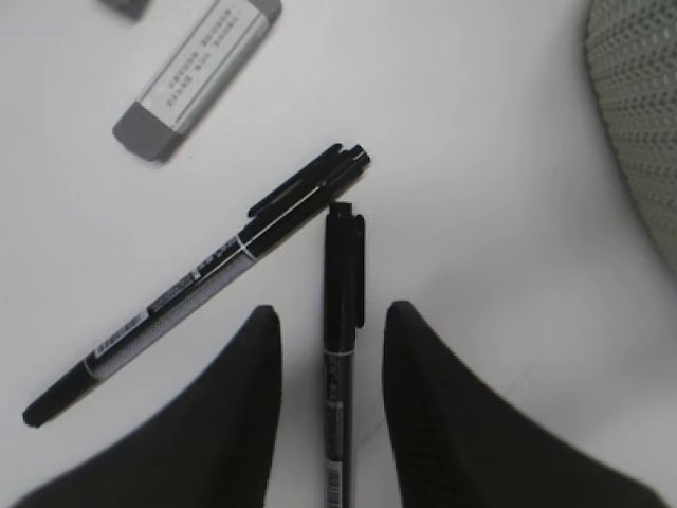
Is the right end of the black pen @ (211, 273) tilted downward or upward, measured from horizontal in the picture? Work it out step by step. Ends: right (361, 147); left (29, 426)
Result: upward
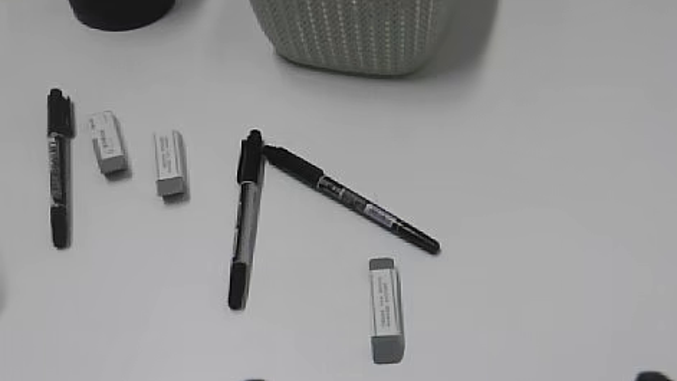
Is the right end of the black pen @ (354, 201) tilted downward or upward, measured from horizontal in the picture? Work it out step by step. Ends: right (439, 251); left (263, 148)
Result: downward
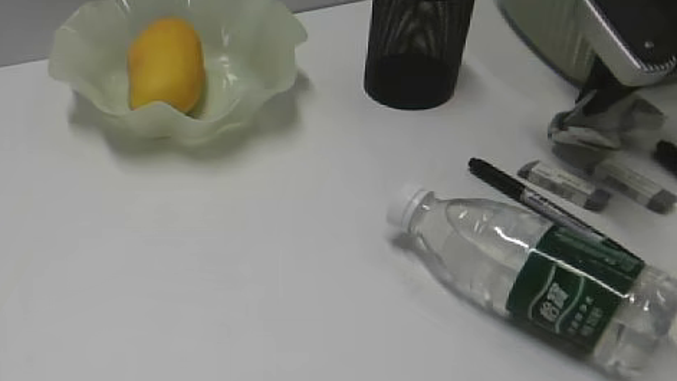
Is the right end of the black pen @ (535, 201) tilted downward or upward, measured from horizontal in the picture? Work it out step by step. Ends: right (605, 242); left (468, 162)
Result: downward
